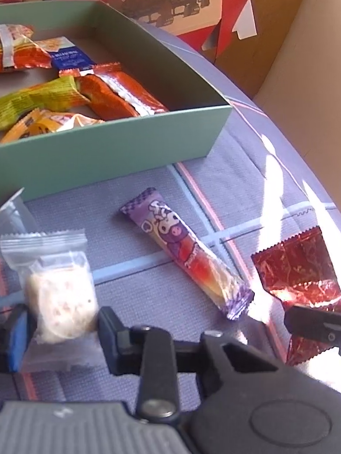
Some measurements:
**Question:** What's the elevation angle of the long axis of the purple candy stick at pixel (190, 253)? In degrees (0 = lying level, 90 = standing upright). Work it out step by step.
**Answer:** Ends: upper (133, 195); lower (244, 312)
Axis, lower to upper (right, down, forward): x=-0.71, y=-0.70, z=0.07
Up: x=0.36, y=-0.52, z=-0.77
Result: 3°

